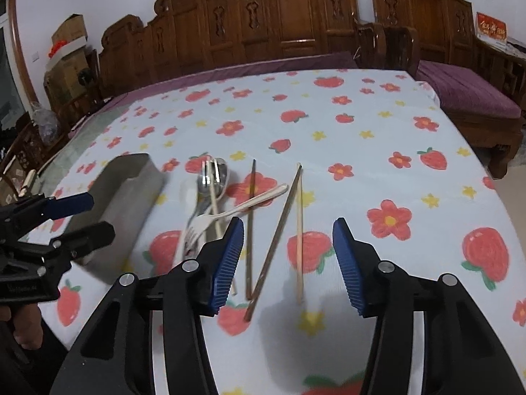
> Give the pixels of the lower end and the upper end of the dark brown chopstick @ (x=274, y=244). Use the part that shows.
(x=246, y=321) and (x=301, y=166)
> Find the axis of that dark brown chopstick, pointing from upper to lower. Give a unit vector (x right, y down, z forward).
(-0.34, 0.76, -0.55)
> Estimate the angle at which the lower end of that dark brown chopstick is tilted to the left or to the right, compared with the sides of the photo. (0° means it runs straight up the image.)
20 degrees left.
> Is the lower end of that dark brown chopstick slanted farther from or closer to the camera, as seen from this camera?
Closer.
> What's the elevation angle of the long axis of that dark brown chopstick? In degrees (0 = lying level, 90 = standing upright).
0 degrees.
